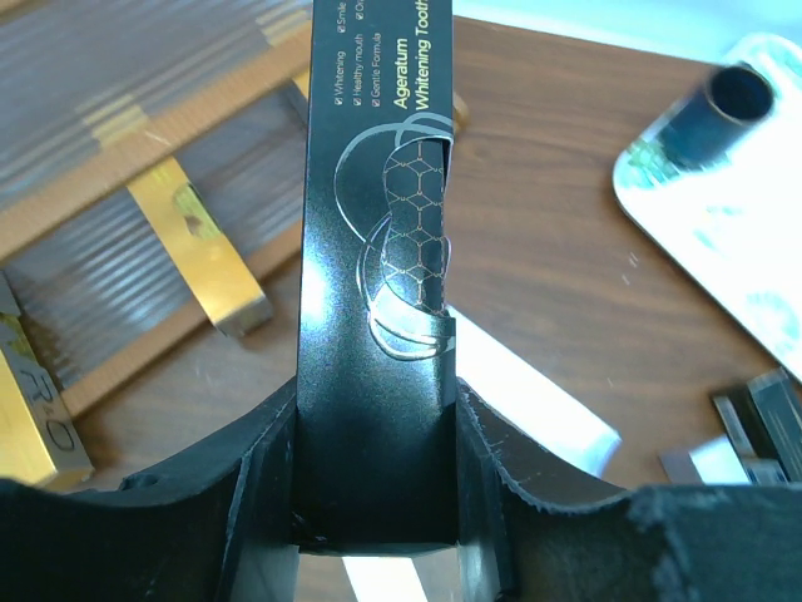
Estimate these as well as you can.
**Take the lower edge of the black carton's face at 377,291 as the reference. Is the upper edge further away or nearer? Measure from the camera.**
Further away.

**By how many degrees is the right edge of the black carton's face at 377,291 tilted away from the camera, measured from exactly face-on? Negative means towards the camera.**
1

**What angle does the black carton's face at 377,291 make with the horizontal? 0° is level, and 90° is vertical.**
3°.

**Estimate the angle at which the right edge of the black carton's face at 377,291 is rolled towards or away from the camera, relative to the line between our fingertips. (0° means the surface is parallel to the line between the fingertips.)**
4° away from the camera.

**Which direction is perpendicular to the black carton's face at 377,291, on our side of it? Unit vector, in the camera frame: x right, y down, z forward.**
(0.07, -0.21, -0.97)

